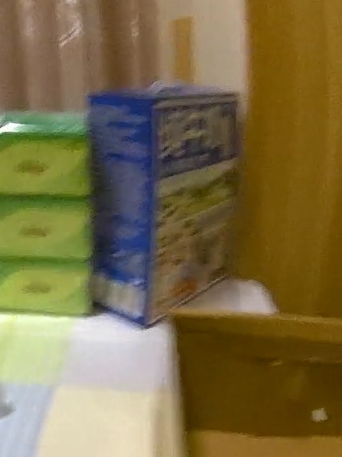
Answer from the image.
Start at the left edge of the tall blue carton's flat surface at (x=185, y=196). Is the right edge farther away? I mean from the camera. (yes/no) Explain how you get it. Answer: Normal (right, down, forward): (0.83, 0.24, -0.50)
Result: Yes
